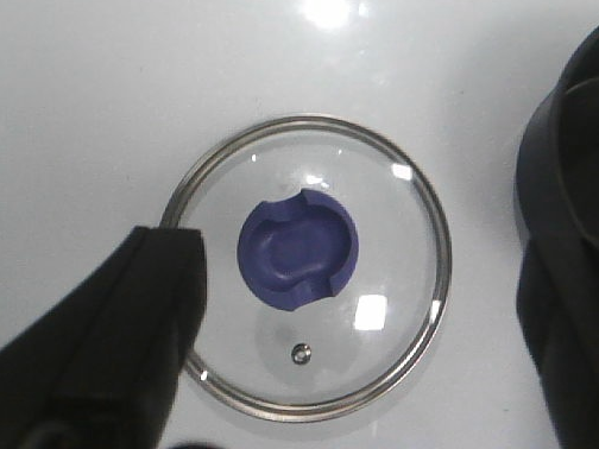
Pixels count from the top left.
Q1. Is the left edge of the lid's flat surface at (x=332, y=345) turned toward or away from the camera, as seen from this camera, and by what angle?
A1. 2° away from the camera

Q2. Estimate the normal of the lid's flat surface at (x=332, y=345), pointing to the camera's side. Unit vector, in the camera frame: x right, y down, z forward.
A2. x=-0.09, y=-0.12, z=-0.99

